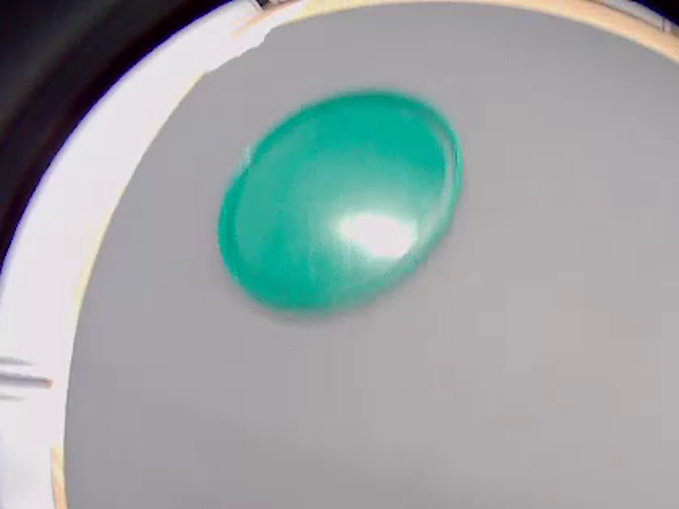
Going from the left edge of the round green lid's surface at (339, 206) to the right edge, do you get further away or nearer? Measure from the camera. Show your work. Normal (right, down, forward): x=-0.36, y=-0.31, z=-0.88
Result: nearer
